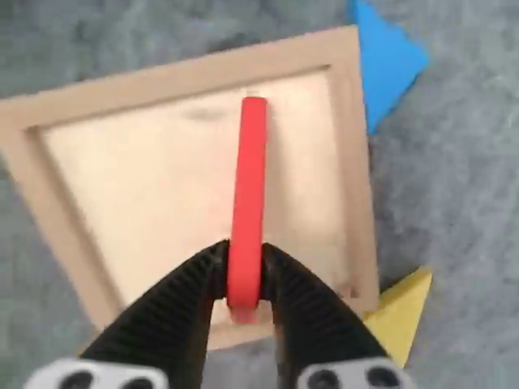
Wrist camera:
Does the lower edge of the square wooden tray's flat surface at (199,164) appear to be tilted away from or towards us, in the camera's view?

Away

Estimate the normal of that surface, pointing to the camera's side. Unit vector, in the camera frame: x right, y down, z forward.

[0.19, 0.39, -0.90]

